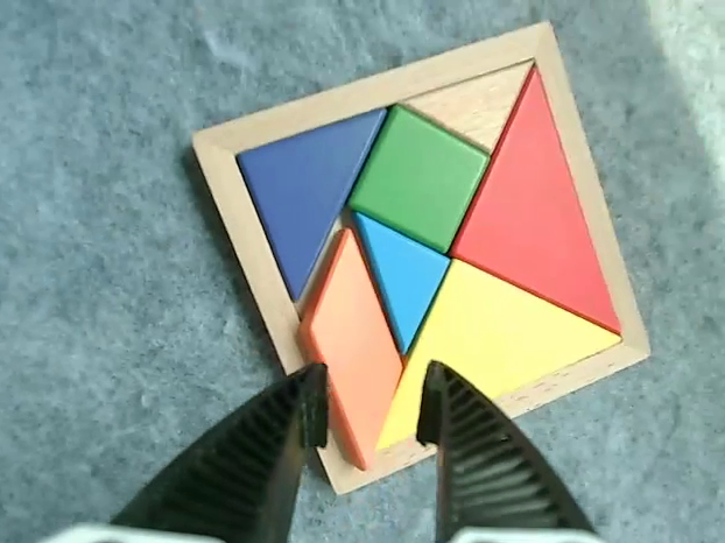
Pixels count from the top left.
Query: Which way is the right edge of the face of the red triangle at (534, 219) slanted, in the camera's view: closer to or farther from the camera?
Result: farther
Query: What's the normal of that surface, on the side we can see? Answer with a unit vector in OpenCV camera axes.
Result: (0.21, 0.02, -0.98)
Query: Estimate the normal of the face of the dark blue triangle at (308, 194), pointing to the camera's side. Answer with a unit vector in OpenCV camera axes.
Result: (0.20, 0.01, -0.98)
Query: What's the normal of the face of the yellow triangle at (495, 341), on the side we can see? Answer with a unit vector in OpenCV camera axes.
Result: (0.20, 0.04, -0.98)
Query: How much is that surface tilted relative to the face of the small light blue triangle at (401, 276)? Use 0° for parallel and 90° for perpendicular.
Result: 1 degree
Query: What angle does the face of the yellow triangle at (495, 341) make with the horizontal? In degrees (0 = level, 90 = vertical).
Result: 1 degree
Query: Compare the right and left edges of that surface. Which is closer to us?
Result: the left edge
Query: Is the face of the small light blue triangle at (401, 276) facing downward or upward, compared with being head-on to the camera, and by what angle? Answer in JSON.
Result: {"direction": "down", "degrees": 2}
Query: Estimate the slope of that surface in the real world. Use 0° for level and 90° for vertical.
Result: 0 degrees
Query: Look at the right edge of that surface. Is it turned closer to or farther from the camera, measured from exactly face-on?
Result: farther
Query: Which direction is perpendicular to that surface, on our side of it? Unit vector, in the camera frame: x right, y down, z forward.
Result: (0.19, 0.03, -0.98)
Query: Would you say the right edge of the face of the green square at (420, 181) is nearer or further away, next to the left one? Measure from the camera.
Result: further away
